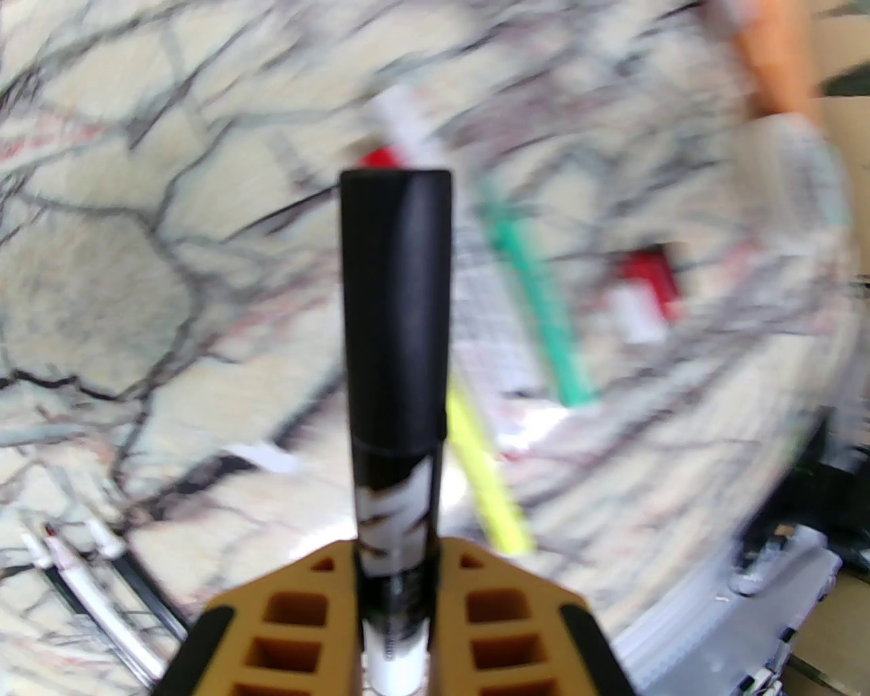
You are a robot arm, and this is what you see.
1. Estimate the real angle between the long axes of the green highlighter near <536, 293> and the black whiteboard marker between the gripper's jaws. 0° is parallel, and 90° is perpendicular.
28 deg
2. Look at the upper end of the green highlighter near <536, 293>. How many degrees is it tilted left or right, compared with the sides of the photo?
24 deg left
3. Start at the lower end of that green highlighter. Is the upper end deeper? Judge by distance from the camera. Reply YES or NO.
NO
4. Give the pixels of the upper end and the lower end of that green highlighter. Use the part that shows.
<482, 181> and <582, 408>
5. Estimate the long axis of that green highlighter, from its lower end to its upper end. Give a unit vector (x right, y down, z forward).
x=-0.44, y=-0.87, z=-0.22
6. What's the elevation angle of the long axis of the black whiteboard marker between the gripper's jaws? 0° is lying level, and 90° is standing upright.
14 deg
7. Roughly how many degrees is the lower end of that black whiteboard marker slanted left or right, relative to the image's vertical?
0 deg
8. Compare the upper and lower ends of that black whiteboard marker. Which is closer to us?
upper
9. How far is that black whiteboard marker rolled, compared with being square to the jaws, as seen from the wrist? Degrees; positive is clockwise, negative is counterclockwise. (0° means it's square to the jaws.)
-1
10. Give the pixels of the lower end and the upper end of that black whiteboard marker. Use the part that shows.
<398, 695> and <397, 169>
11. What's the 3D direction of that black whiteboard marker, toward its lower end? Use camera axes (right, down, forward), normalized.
x=-0.03, y=0.93, z=0.36
